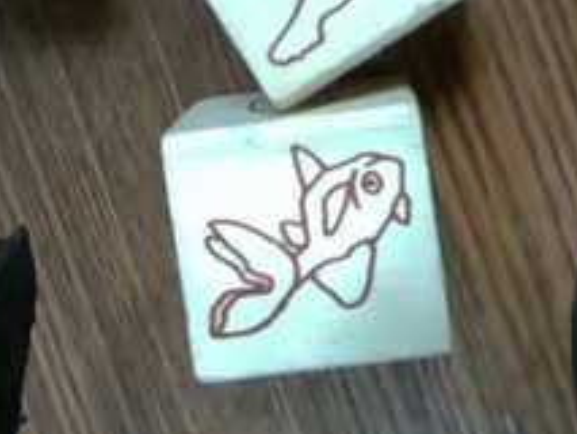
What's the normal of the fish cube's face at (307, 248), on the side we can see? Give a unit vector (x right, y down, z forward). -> x=-0.05, y=0.25, z=-0.97
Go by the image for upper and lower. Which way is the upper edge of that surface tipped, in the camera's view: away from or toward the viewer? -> toward the viewer
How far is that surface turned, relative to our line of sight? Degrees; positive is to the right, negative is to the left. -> -2
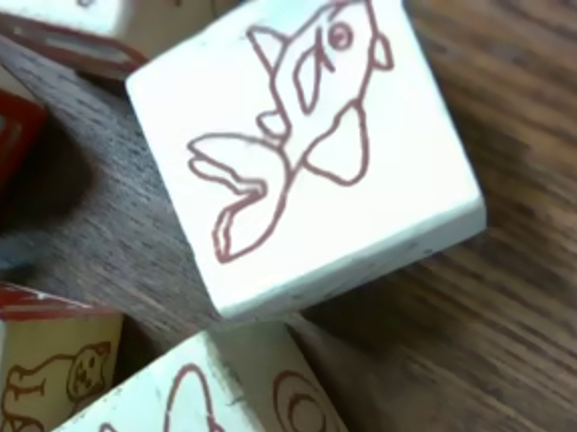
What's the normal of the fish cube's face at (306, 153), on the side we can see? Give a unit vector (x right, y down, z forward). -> x=-0.29, y=-0.10, z=-0.95
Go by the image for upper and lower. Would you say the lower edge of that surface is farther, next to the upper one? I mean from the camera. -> nope
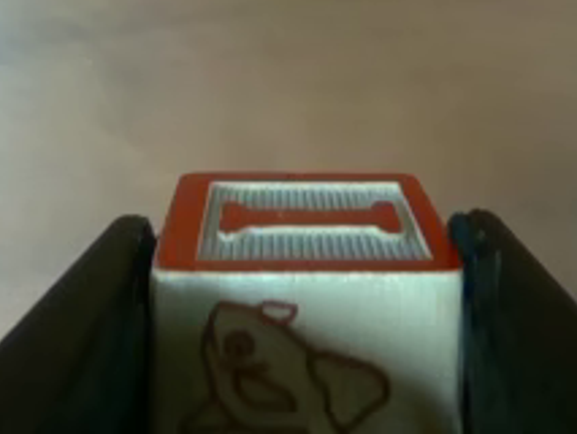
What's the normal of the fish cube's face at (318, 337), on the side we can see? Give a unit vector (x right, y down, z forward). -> x=0.03, y=0.35, z=-0.94
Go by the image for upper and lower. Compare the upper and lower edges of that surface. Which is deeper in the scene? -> the lower edge
